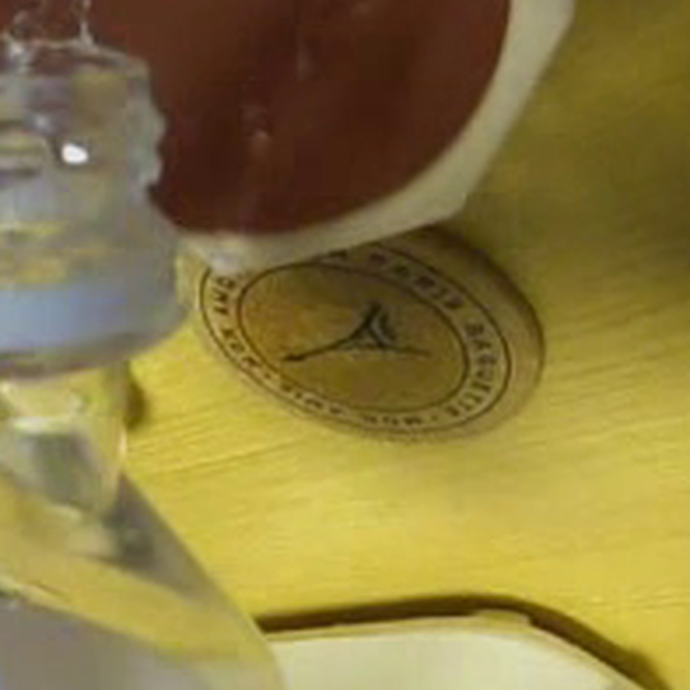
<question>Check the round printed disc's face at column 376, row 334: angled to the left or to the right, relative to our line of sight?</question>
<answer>To the left</answer>
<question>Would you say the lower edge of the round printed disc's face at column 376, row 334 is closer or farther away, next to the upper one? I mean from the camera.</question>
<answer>Farther away</answer>
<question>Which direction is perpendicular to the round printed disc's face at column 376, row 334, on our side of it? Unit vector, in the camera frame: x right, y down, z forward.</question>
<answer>[-0.32, 0.73, -0.60]</answer>
